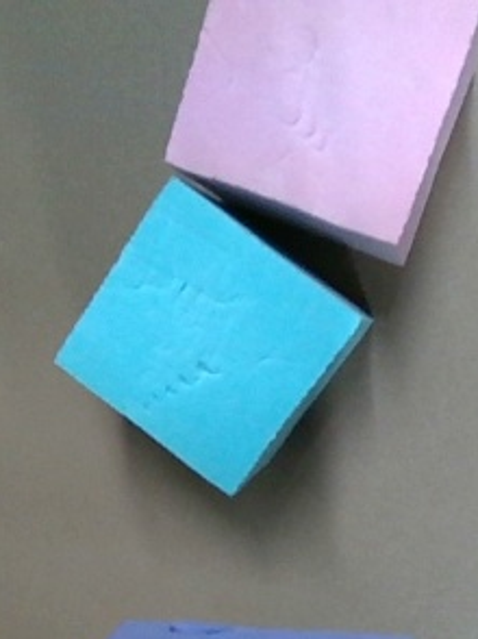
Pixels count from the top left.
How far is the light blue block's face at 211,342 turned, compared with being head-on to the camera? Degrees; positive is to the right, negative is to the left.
-14
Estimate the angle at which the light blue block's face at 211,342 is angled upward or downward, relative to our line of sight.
0 deg
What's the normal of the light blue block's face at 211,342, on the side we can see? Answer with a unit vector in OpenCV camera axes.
(-0.21, -0.03, -0.98)
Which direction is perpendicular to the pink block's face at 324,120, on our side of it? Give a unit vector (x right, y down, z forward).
(-0.20, 0.00, -0.98)
